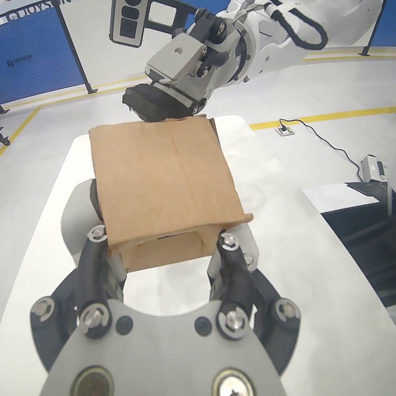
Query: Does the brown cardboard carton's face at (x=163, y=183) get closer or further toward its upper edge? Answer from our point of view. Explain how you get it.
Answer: Normal (right, down, forward): x=0.20, y=-0.47, z=-0.86
Result: Further.
